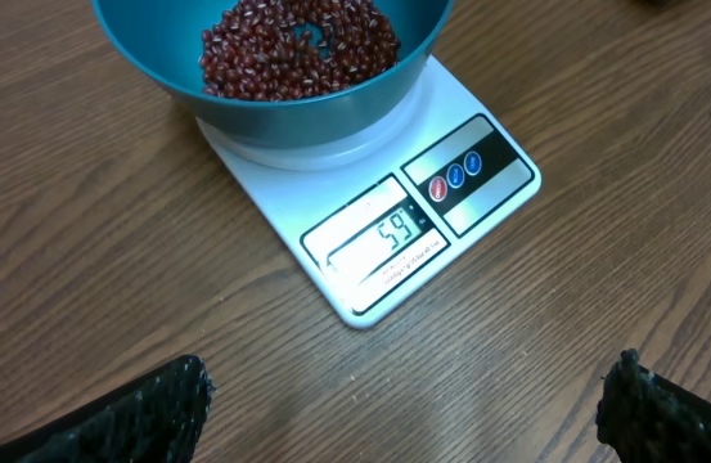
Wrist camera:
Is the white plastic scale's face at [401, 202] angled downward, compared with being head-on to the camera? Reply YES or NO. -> NO
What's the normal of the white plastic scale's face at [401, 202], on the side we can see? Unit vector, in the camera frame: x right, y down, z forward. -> (0.00, -0.28, -0.96)
